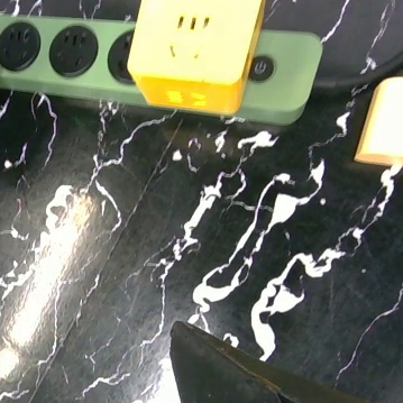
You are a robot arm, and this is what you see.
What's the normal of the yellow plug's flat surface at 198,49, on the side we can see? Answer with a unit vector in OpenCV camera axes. (-0.05, -0.05, -1.00)
